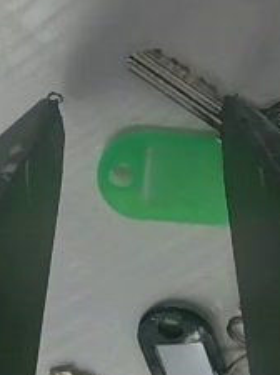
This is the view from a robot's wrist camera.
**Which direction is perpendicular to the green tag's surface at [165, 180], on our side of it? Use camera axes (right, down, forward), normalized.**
[-0.08, 0.47, -0.88]

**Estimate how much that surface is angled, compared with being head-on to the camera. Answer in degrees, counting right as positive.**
-3

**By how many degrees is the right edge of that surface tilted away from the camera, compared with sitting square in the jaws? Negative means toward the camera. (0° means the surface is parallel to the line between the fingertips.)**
-4

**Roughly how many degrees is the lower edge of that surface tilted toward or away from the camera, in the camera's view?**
28° away

